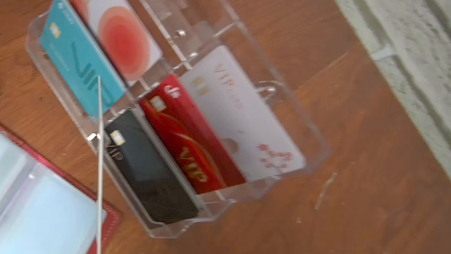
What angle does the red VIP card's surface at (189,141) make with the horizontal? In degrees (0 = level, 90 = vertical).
74°.
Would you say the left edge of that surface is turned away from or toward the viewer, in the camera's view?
Away.
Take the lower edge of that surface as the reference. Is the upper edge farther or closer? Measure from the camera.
Closer.
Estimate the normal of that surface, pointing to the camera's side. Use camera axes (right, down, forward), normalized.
(-0.37, 0.45, -0.81)
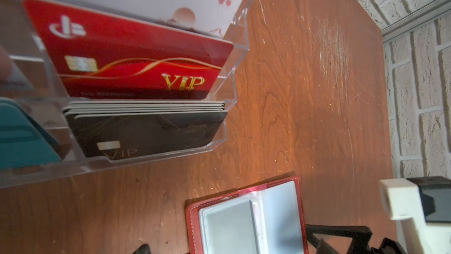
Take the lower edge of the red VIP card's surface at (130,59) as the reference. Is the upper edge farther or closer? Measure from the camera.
Closer.
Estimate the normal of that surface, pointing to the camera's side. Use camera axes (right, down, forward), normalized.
(0.30, 0.89, -0.35)
